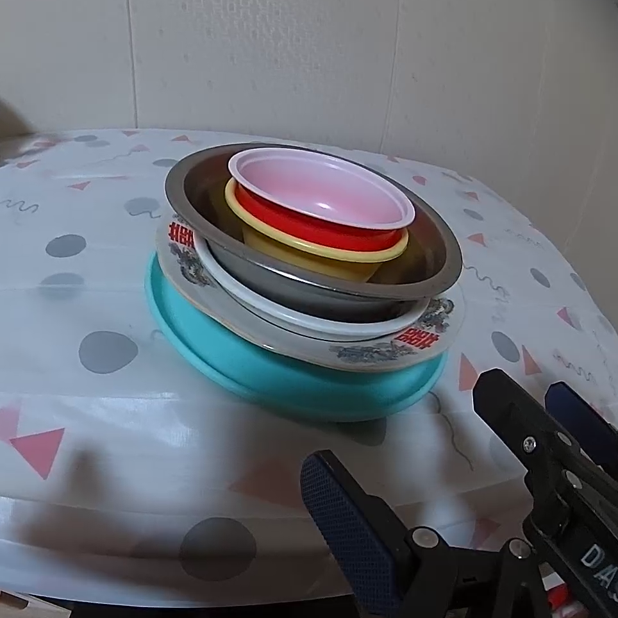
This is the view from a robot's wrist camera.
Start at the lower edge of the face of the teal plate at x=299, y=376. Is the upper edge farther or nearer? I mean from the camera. farther
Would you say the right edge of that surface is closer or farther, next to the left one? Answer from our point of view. farther
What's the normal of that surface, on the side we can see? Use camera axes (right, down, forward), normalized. (0.24, -0.77, -0.59)
